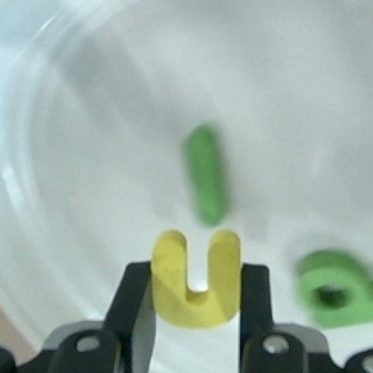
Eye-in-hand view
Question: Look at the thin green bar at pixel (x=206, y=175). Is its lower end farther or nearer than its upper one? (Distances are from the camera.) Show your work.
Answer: Ends: lower (x=216, y=225); upper (x=197, y=125)
Axis, upper to lower (right, down, forward): (0.18, 0.86, 0.48)
Result: farther

